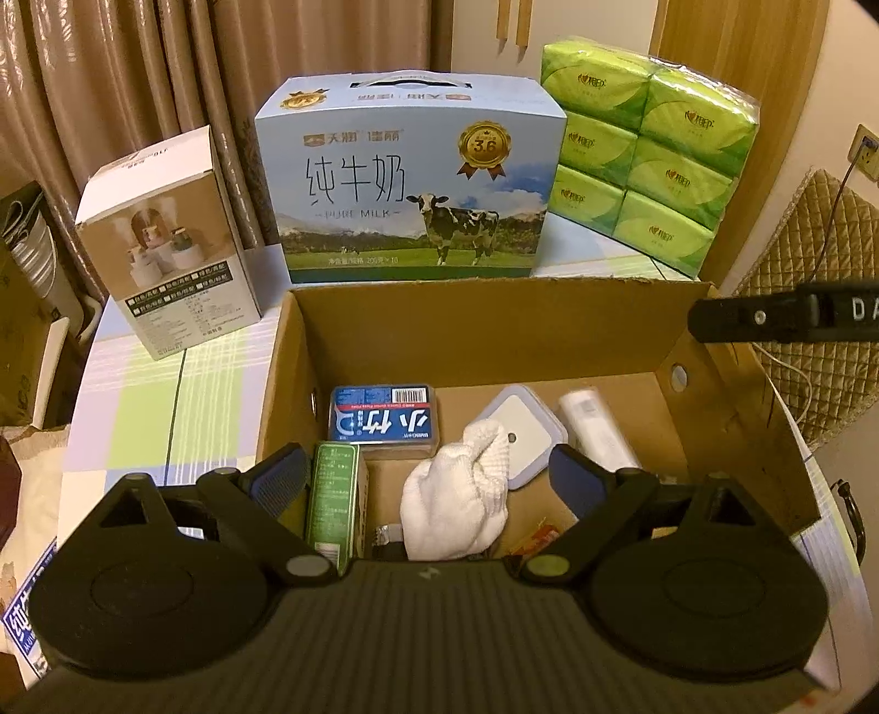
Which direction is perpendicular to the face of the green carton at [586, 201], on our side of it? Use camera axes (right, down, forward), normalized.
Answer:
[-0.54, 0.67, -0.50]
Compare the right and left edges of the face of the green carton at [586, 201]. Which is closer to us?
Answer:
The right edge
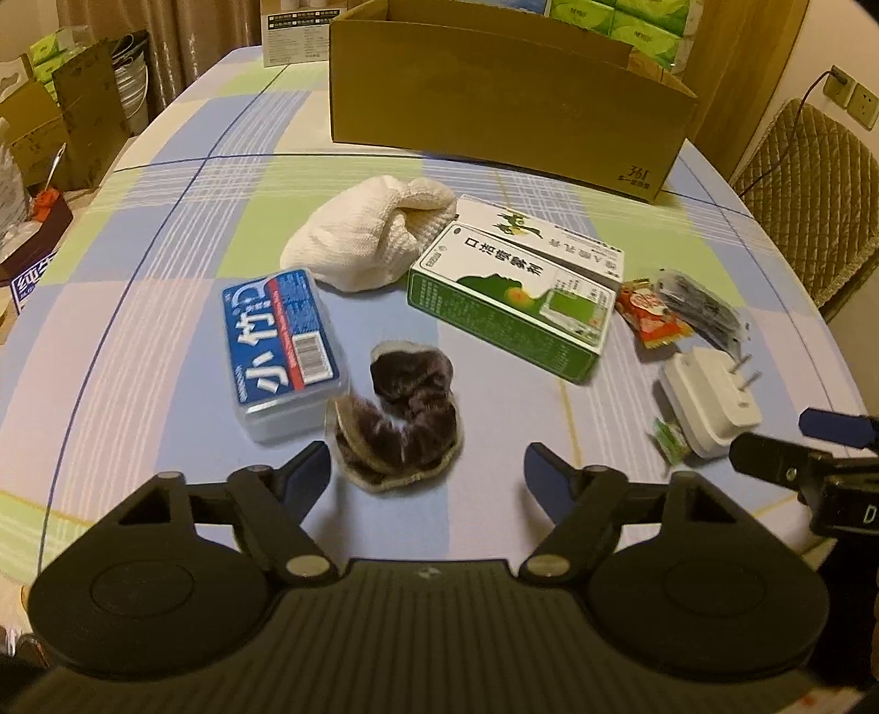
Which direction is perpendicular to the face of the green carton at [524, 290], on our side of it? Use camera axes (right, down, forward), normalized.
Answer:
[0.12, -0.56, -0.82]
